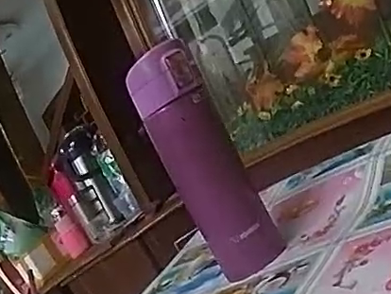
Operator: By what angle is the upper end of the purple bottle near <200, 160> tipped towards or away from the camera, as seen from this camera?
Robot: towards by 6 deg
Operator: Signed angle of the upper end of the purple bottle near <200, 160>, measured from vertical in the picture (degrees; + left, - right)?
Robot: 26
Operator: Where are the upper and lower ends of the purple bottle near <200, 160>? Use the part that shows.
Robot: <149, 49> and <257, 270>
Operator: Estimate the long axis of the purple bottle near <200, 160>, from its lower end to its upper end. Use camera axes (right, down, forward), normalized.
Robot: (-0.48, -0.88, -0.07)
